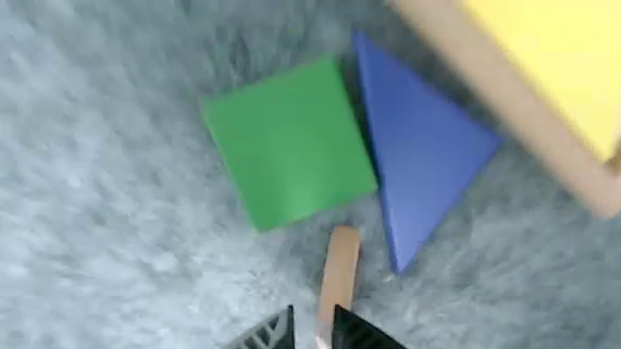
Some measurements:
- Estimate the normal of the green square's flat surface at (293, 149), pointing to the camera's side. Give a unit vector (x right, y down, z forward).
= [-0.03, 0.25, -0.97]
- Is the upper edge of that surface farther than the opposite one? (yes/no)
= No.
